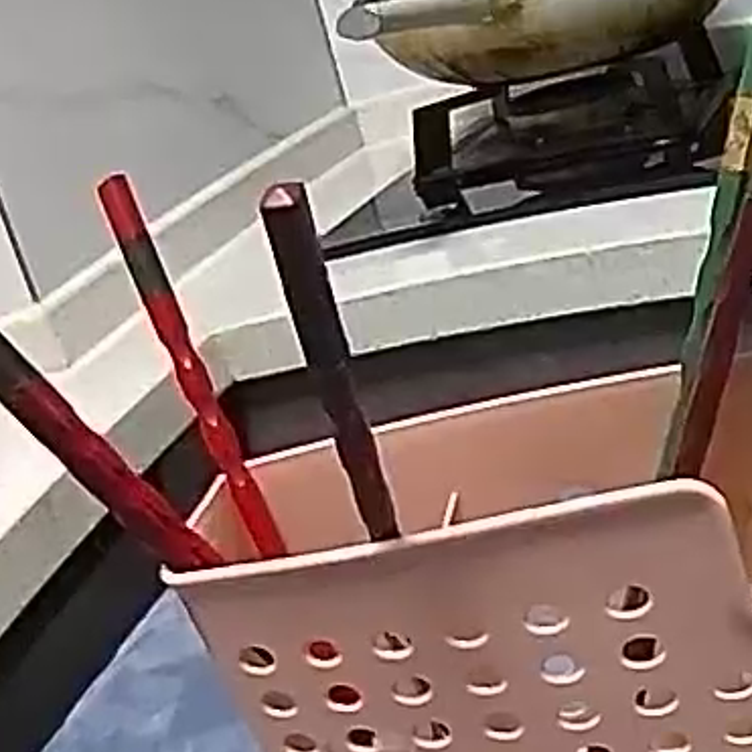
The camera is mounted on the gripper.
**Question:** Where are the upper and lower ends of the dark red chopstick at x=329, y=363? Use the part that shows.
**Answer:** x=277, y=185 and x=386, y=542

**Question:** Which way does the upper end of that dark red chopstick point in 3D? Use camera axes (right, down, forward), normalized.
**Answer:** x=-0.21, y=-0.71, z=-0.68

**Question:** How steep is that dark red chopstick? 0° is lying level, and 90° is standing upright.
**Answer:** 66 deg

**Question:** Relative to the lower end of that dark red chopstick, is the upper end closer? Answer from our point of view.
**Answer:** yes

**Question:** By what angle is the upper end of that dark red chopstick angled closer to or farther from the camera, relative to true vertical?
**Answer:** 24 deg closer

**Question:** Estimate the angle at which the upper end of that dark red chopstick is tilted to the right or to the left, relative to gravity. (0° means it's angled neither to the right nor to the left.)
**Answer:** 2 deg right

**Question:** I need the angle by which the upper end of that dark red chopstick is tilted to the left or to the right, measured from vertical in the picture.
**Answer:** 17 deg left

